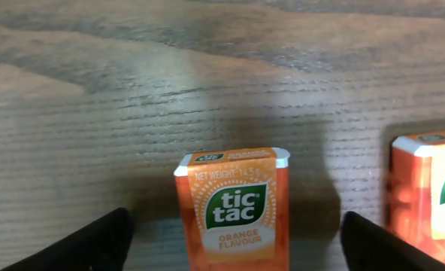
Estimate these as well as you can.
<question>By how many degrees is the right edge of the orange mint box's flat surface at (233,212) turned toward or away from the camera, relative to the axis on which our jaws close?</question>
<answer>4° away from the camera.</answer>
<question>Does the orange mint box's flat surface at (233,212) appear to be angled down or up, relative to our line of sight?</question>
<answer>Down.</answer>
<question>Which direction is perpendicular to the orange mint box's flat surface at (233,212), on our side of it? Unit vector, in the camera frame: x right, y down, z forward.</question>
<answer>(-0.02, 0.21, -0.98)</answer>
